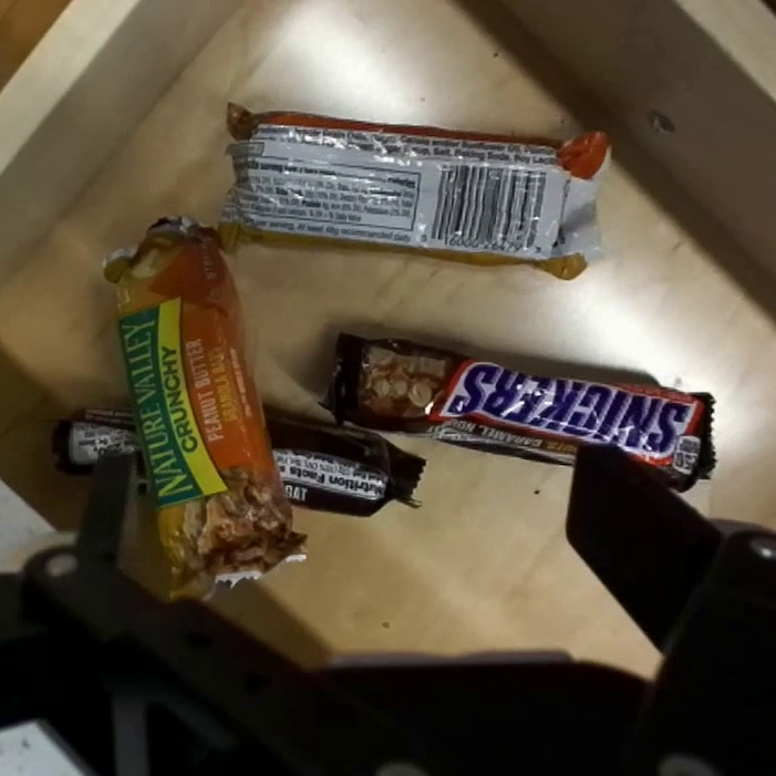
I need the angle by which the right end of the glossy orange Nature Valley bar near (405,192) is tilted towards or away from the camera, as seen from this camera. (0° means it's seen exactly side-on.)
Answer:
away from the camera by 6 deg
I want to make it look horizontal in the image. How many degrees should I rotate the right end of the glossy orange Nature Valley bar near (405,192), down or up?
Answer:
turn it up by 6 deg
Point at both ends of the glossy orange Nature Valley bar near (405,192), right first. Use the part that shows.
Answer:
(609,212) and (220,173)
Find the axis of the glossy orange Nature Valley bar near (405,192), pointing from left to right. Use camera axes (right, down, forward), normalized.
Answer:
x=0.98, y=0.13, z=0.12
